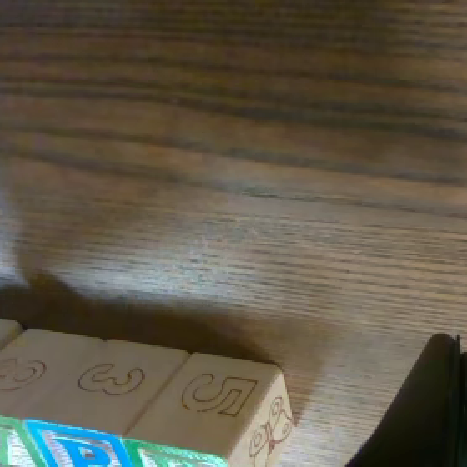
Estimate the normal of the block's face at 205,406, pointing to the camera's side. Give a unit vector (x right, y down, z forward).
[-0.19, -0.80, -0.57]

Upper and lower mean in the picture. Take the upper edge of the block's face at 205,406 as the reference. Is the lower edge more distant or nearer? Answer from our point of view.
nearer

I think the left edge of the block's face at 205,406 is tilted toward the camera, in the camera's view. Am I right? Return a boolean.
false

